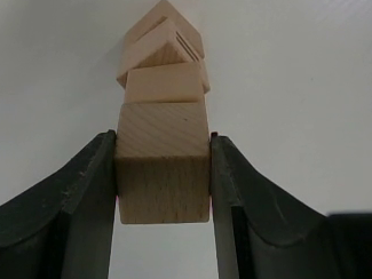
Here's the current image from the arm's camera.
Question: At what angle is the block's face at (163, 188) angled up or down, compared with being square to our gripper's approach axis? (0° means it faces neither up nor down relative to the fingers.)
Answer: Up by 20°.

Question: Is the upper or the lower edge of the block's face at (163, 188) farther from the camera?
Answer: Lower.

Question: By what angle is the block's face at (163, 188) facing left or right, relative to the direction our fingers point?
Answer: Left by 1°.

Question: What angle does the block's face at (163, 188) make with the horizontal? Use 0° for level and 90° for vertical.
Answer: 3°.

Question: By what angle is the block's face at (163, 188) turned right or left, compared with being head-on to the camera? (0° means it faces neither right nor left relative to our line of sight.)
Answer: Left by 3°.

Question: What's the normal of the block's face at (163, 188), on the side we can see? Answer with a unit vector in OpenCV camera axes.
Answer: (0.00, 0.60, -0.80)

